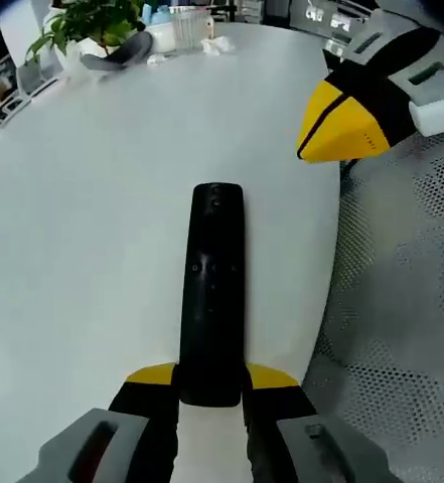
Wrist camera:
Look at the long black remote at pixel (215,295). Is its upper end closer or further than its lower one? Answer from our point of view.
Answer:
Further
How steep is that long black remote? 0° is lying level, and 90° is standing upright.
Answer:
3 deg
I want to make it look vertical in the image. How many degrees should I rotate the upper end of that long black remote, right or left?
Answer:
Turn it left by 2 deg
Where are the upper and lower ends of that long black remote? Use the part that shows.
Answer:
(218,183) and (211,406)
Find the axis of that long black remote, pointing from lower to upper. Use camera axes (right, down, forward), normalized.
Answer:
[0.02, -0.93, 0.36]
